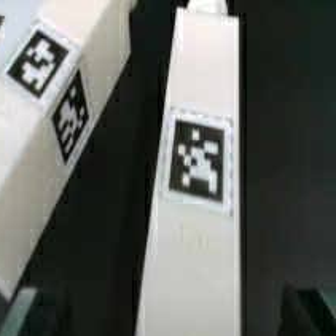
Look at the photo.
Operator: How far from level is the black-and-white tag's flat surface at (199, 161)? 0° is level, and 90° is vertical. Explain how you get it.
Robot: Normal (right, down, forward): [0.01, -0.61, -0.79]
Up: [0.03, -0.60, -0.80]
Result: 1°
